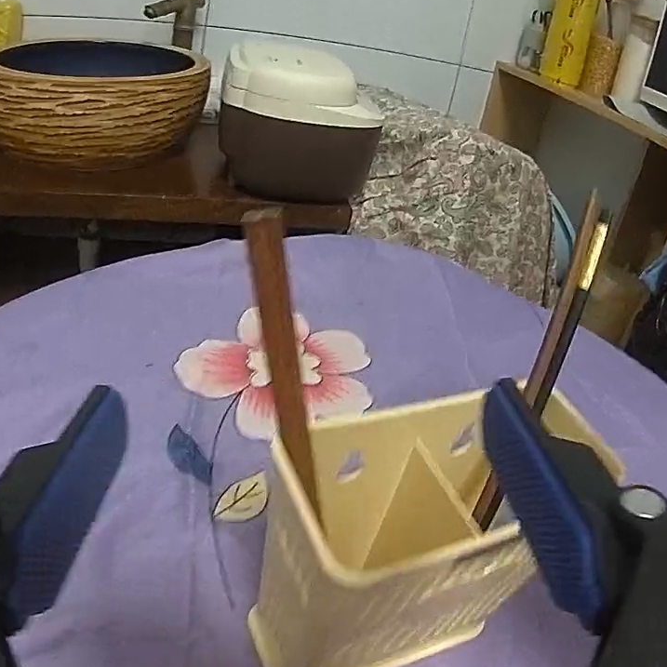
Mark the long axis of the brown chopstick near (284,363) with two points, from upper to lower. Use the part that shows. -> (257,207) and (313,519)
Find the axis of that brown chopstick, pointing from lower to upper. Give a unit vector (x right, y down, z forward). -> x=-0.13, y=-0.91, z=-0.41
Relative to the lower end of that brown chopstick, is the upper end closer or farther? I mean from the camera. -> Closer
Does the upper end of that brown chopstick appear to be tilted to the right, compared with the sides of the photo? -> No
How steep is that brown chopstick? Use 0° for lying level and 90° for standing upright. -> 67°
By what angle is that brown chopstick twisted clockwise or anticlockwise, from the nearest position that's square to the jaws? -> 9° anticlockwise
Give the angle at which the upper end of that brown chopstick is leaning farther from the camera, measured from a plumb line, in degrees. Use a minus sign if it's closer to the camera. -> 12
